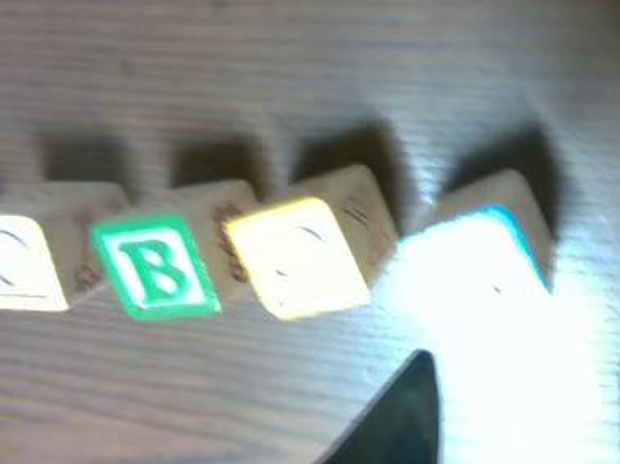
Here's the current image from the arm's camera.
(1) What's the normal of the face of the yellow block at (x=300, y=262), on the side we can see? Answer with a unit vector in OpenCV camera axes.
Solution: x=-0.42, y=0.39, z=-0.82
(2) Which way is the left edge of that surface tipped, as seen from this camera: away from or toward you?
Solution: away
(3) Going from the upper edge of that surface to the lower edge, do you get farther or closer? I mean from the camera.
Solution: farther
